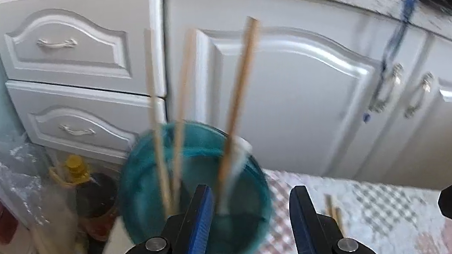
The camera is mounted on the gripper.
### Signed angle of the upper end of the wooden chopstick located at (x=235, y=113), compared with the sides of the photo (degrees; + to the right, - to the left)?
12

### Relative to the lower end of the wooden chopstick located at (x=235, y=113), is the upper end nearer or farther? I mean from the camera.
Nearer.

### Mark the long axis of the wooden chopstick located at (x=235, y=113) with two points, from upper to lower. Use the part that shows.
(x=255, y=18) and (x=216, y=208)

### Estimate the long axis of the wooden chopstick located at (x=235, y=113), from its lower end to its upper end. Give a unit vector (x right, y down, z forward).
(0.18, -0.93, -0.31)

